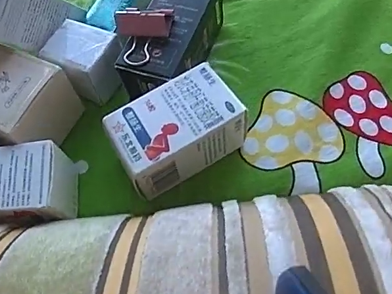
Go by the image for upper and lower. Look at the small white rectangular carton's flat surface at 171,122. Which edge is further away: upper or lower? upper
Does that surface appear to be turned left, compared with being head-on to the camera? yes
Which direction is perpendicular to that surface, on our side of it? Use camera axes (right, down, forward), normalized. [-0.09, -0.43, -0.90]
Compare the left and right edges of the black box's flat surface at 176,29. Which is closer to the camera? right
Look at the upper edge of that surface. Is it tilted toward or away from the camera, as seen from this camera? away
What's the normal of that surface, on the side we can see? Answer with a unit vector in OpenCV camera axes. [-0.09, -0.43, -0.90]
